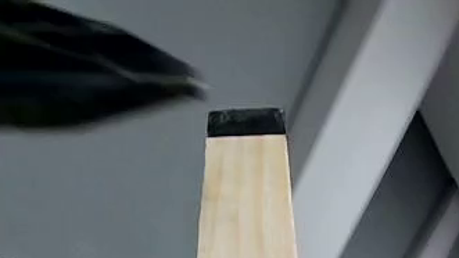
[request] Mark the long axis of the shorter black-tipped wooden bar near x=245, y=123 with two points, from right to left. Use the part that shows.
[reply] x=284, y=121 and x=206, y=124
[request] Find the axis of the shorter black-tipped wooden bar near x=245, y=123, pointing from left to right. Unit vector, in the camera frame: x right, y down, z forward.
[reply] (1.00, -0.05, -0.05)
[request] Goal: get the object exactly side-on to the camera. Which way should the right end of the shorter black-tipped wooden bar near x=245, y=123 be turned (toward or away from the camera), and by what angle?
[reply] turn it away from the camera by 1 degree
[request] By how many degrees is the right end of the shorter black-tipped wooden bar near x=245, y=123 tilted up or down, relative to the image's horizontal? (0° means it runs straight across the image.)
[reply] up by 3 degrees
